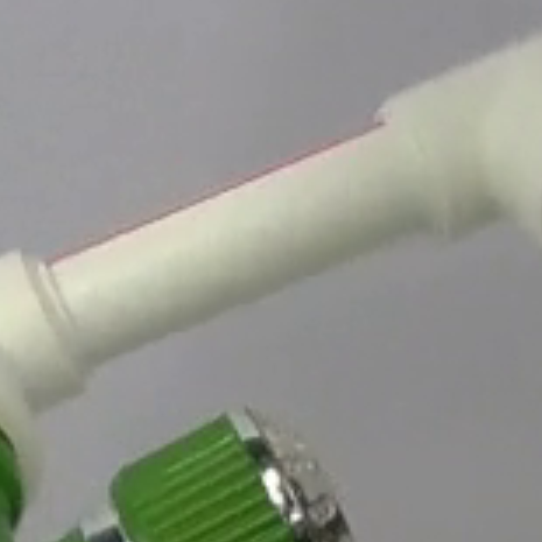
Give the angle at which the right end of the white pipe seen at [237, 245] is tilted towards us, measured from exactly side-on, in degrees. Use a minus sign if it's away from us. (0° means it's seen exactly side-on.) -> -9
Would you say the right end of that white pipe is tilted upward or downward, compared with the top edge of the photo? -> upward
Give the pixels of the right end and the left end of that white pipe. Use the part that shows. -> [417, 167] and [62, 322]
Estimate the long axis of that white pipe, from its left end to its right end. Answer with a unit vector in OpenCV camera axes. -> (0.91, -0.39, 0.18)
